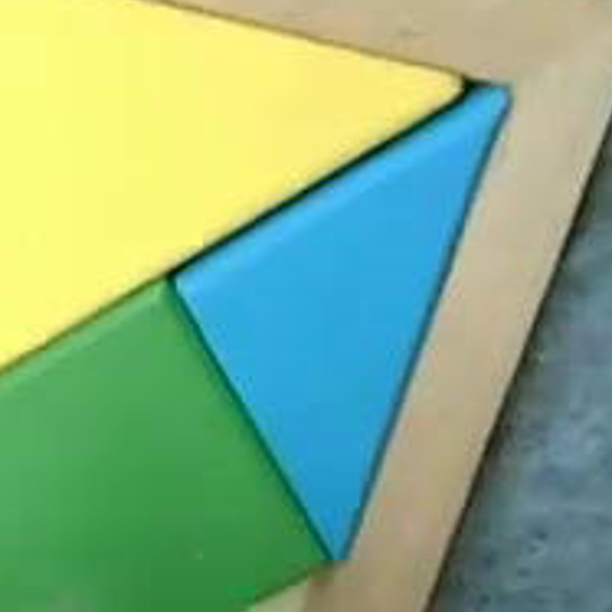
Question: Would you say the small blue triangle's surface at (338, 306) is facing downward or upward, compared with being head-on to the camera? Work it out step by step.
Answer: Normal (right, down, forward): [0.22, 0.29, -0.93]
Result: Down.

